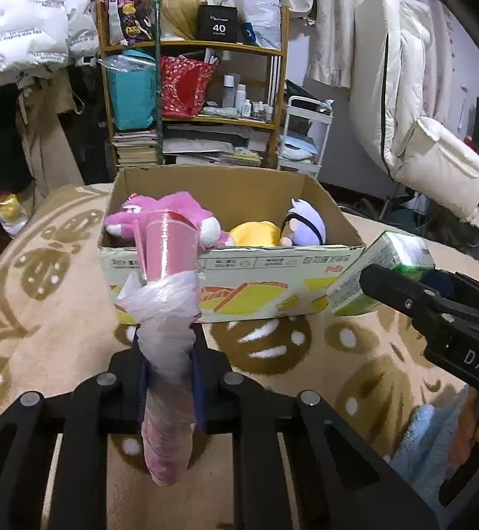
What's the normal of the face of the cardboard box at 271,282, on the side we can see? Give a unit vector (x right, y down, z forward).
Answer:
x=0.22, y=0.74, z=-0.63
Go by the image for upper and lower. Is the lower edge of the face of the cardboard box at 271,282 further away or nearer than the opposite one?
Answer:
further away
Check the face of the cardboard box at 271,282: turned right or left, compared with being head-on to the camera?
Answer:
right
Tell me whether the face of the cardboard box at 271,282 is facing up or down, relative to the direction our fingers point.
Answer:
down
